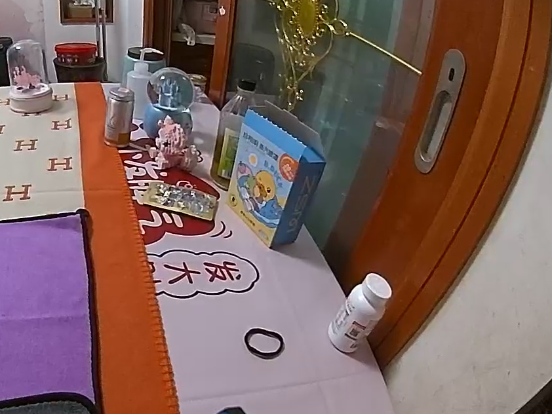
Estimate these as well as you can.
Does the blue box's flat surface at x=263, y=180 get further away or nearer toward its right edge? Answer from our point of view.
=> Nearer
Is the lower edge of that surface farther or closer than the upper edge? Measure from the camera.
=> Farther
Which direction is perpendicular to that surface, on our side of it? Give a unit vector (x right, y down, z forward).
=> [-0.69, 0.15, -0.71]
